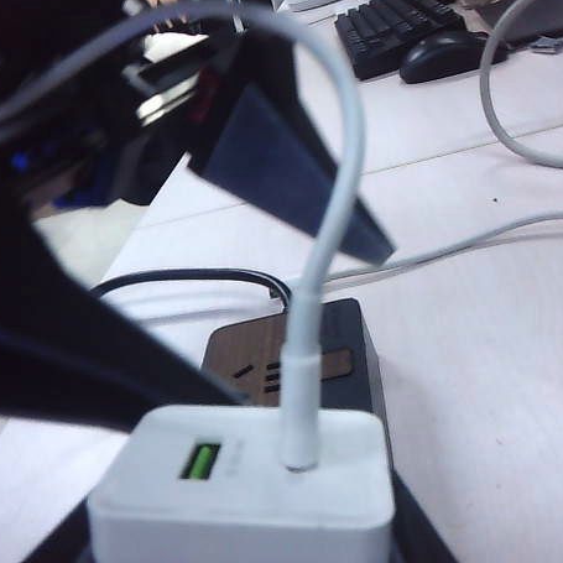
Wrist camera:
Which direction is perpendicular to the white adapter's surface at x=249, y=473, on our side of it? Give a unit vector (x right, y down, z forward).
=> (-0.02, -0.93, -0.37)
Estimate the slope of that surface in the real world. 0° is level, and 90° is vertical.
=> 20 degrees
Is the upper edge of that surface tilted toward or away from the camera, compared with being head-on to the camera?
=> Away from the camera
